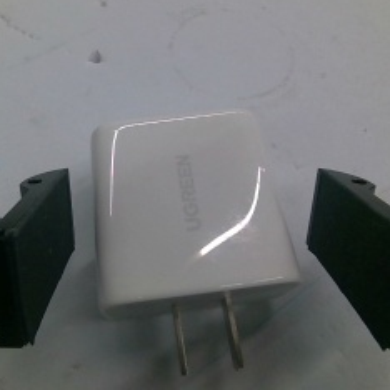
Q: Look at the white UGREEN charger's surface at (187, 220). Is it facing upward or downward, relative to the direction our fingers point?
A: up
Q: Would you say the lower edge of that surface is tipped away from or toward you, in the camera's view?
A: toward
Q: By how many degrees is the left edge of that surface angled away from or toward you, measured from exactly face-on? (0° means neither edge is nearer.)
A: toward by 4°
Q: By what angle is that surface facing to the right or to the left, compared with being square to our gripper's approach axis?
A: 0°
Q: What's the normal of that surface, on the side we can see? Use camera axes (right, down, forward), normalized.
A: x=0.08, y=-0.41, z=-0.91
